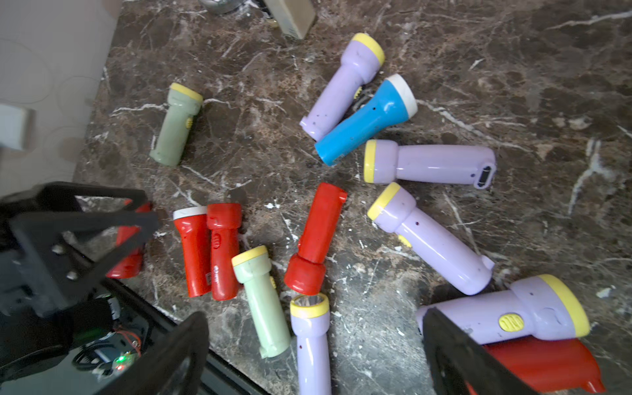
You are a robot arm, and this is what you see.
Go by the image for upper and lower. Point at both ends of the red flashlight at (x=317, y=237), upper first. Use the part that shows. (x=333, y=185) and (x=300, y=293)
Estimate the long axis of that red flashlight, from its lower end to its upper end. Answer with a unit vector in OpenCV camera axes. (0.32, -0.95, 0.08)
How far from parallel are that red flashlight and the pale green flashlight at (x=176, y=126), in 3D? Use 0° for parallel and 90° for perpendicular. 14°
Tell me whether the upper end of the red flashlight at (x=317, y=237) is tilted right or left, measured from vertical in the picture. right
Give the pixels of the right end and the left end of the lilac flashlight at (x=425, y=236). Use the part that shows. (x=483, y=288) and (x=379, y=195)
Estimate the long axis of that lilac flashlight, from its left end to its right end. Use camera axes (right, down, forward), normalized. (0.73, 0.66, -0.20)
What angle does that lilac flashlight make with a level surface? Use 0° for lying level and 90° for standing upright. 6°
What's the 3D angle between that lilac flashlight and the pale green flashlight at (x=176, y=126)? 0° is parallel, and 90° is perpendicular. 74°
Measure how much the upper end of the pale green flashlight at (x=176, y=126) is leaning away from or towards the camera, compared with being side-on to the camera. 6° towards
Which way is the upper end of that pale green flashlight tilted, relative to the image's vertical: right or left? right
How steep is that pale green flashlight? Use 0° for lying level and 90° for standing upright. 6°
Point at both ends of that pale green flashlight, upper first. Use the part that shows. (x=187, y=87) and (x=165, y=165)
